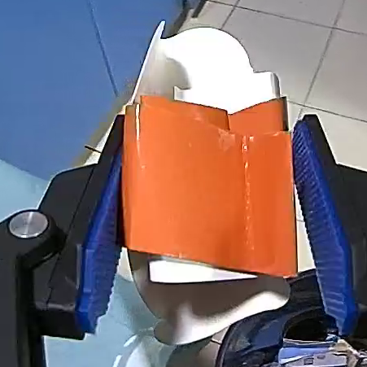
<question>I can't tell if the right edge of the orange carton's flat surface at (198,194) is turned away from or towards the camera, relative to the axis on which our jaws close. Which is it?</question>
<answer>Away.</answer>
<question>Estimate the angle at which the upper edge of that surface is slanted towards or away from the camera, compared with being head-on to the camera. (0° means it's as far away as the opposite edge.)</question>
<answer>Away by 7 deg.</answer>
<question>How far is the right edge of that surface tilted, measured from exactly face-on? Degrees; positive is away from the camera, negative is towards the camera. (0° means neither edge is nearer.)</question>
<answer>26</answer>
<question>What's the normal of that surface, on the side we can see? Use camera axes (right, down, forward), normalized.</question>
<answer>x=0.41, y=-0.13, z=-0.90</answer>
